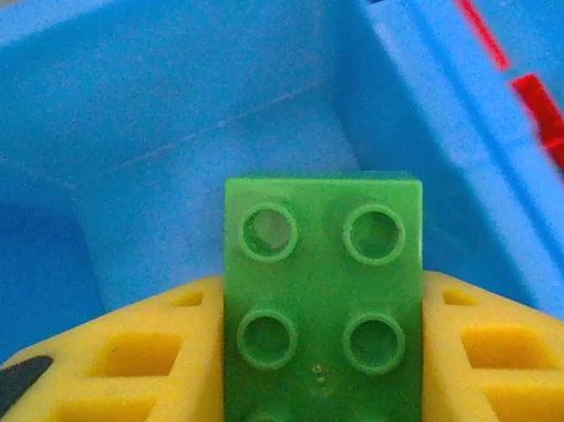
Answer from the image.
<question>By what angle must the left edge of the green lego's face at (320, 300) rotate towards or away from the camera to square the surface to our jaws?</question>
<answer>turn it 2 degrees towards the camera</answer>
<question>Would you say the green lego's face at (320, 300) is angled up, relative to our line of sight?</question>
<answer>no</answer>
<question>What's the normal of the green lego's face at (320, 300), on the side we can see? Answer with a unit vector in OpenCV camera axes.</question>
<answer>x=-0.11, y=0.15, z=-0.98</answer>
